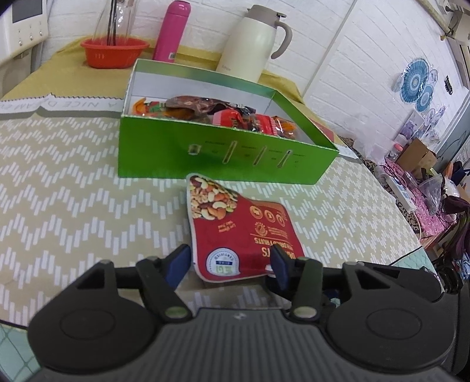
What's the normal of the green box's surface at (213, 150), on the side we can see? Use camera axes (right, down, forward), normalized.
x=0.30, y=0.74, z=-0.60

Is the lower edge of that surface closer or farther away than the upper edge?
Farther away

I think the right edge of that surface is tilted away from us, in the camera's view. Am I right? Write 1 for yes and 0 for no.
1

